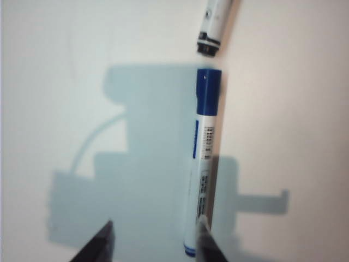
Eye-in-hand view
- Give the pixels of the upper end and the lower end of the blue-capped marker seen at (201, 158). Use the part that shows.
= (211, 69) and (190, 256)
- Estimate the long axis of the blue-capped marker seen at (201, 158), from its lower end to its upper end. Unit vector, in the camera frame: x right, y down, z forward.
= [0.08, -0.96, -0.25]
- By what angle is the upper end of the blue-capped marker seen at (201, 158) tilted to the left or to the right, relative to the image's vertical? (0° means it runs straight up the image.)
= Right by 7°.
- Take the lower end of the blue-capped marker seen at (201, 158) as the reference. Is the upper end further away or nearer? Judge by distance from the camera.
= Nearer.
